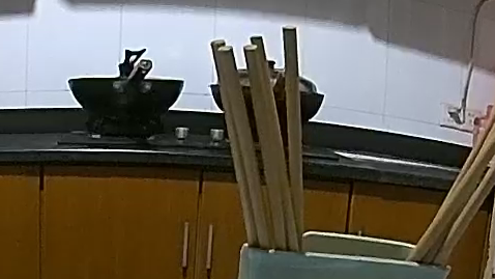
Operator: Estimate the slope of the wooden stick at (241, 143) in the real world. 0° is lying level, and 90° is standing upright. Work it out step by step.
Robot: Ends: lower (259, 248); upper (220, 40)
Axis, upper to lower (right, down, forward): x=0.15, y=0.89, z=0.43
Up: x=0.09, y=-1.00, z=-0.01
Result: 62 deg.
